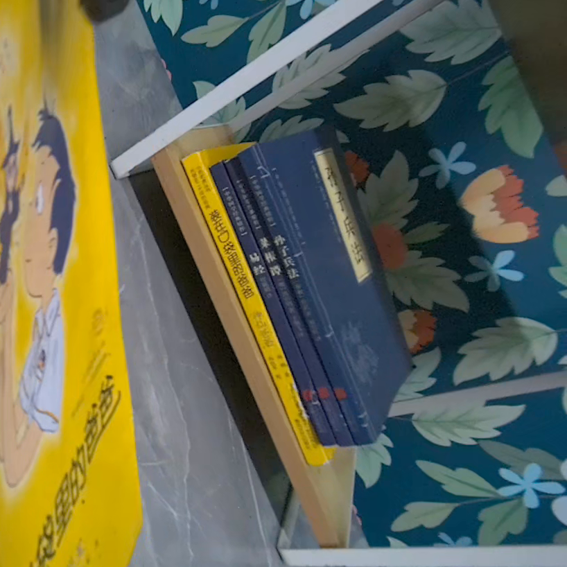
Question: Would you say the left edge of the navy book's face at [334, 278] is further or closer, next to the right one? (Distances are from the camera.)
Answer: closer

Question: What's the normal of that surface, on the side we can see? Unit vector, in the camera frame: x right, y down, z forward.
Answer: [0.90, -0.25, -0.36]

